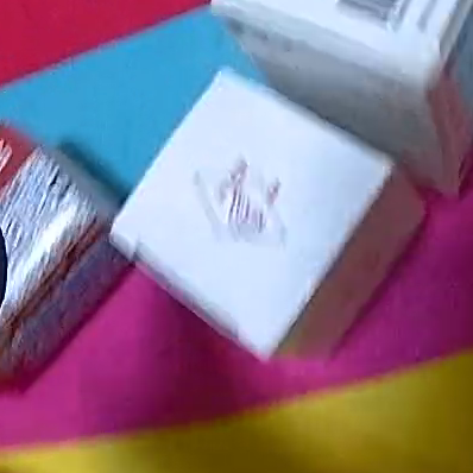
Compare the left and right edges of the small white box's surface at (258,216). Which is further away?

The left edge.

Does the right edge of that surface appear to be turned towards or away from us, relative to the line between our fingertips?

Towards us.

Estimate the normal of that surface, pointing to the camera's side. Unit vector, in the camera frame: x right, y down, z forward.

x=-0.34, y=-0.14, z=-0.93

